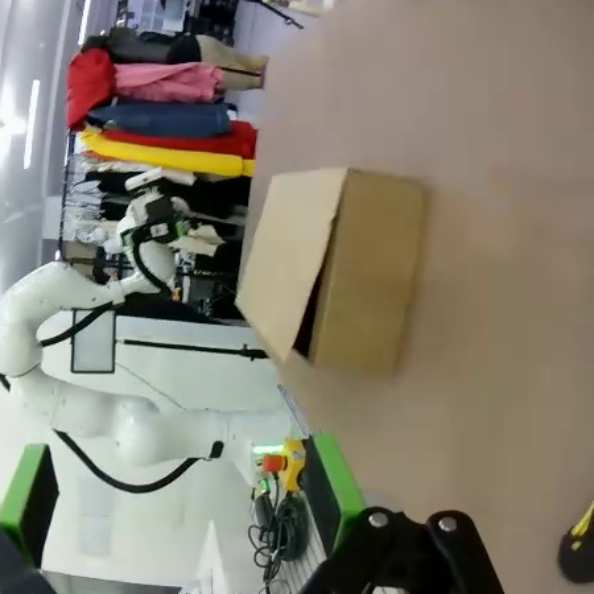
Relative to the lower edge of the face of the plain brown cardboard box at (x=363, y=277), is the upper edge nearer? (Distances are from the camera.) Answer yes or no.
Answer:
yes
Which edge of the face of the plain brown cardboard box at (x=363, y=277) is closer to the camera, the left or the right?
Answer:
left
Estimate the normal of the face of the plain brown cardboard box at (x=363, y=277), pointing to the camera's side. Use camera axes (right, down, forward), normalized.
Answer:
(0.31, 0.23, -0.92)
